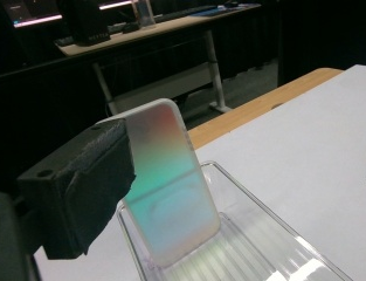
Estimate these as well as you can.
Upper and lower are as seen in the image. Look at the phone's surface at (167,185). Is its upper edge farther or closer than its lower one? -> Closer.
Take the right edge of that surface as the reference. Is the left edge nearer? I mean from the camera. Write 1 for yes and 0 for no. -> 1
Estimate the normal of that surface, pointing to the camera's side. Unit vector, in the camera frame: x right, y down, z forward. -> [0.31, 0.16, -0.94]
